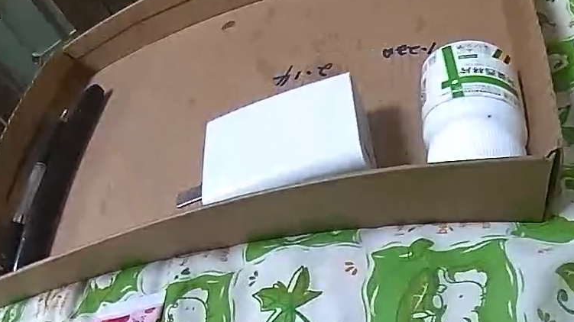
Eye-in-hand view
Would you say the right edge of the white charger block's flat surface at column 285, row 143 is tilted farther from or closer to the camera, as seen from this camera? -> Closer
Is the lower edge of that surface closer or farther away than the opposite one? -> Closer
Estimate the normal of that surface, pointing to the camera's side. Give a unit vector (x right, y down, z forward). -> (-0.40, -0.58, -0.71)
